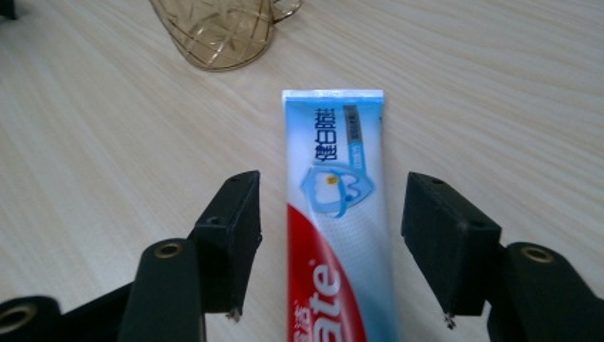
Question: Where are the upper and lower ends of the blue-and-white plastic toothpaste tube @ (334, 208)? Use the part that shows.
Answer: (323, 87) and (346, 341)

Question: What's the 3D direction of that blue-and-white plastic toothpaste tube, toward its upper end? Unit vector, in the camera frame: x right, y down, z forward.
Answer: [-0.02, -0.83, 0.56]

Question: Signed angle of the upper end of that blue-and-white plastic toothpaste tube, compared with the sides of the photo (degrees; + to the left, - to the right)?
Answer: 5

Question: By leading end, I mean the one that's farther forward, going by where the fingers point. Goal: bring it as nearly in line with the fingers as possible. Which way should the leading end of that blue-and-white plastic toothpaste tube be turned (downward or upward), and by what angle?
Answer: turn it 38 degrees downward

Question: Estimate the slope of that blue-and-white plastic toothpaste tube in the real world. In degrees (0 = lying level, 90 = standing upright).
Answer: 5 degrees

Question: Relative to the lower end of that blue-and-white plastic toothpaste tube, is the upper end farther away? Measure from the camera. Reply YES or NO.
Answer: YES

